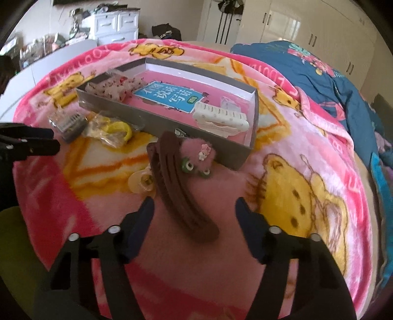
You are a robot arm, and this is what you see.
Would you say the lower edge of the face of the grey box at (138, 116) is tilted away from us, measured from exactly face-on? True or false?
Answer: True
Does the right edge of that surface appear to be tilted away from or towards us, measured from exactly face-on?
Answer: Towards
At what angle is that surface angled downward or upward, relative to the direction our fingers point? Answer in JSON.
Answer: {"direction": "down", "degrees": 33}
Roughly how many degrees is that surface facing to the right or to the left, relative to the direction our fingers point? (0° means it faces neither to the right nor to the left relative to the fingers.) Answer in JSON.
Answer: {"direction": "left", "degrees": 25}
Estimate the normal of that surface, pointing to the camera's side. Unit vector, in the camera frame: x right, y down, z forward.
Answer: [-0.36, 0.68, -0.64]
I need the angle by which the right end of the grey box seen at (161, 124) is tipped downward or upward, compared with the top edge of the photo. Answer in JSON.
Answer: {"direction": "down", "degrees": 18}
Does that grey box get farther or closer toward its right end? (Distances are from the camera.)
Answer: Closer
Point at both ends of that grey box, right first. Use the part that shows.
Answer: (249, 156) and (73, 98)
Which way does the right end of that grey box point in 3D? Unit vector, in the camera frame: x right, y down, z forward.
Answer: [0.92, 0.36, -0.12]
